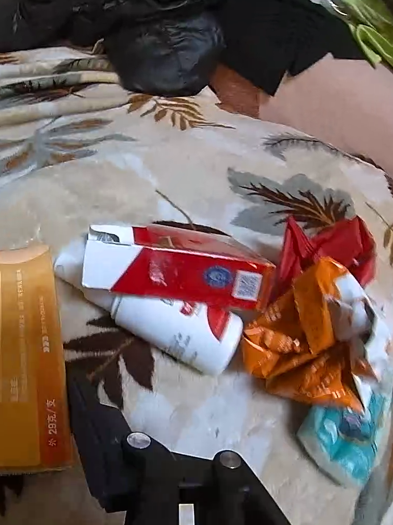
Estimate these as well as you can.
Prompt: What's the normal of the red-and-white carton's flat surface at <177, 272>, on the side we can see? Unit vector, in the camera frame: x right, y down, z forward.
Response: (0.25, 0.29, -0.92)

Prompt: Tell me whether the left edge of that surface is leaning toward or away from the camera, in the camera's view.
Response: toward

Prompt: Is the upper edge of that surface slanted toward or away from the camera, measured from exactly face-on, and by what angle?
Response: 19 degrees toward

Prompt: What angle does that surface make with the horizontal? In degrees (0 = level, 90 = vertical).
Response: 59 degrees

